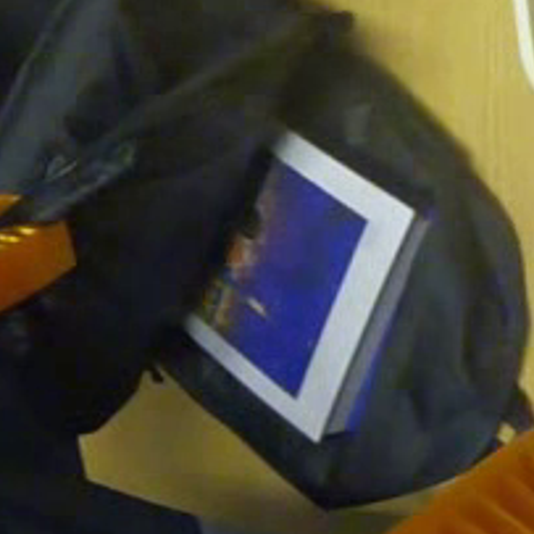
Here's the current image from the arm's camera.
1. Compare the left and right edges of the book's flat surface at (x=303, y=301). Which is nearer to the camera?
the right edge
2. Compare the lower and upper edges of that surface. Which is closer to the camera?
the upper edge
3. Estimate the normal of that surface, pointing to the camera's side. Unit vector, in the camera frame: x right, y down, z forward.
x=-0.71, y=0.14, z=-0.69
